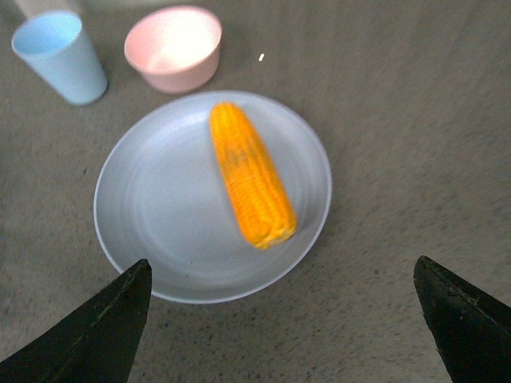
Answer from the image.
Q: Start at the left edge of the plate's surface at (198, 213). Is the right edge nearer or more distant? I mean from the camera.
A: nearer
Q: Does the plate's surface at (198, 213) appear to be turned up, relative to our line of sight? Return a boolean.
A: true
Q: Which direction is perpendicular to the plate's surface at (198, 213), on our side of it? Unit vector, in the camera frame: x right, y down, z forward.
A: x=-0.12, y=-0.45, z=-0.88
